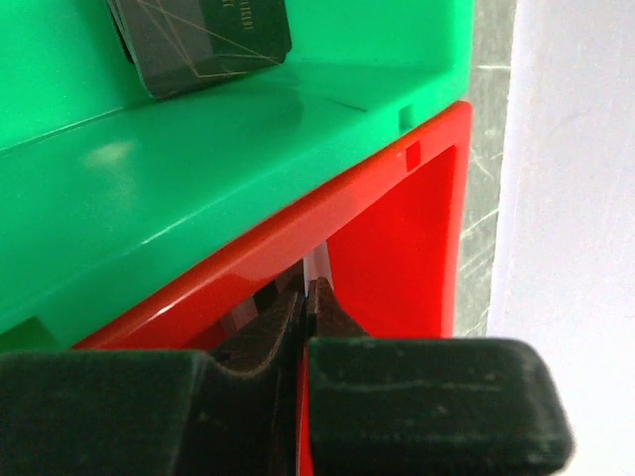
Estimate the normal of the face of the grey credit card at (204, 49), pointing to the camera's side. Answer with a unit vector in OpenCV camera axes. (0.68, 0.26, -0.68)
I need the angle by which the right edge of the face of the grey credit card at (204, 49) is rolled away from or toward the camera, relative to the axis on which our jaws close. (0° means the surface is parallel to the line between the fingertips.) 44° away
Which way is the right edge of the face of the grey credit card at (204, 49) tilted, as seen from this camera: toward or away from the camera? Away
